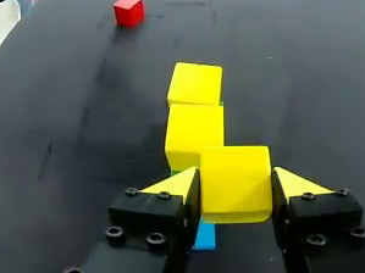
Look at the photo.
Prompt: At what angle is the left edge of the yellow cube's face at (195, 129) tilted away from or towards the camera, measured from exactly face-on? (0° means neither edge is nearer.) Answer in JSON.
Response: {"direction": "away", "degrees": 1}

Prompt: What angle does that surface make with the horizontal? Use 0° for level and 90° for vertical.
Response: 1°

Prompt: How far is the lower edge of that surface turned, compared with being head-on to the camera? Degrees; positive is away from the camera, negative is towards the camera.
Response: -31

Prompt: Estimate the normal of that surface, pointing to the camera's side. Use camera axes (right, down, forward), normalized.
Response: (-0.06, -0.49, -0.87)

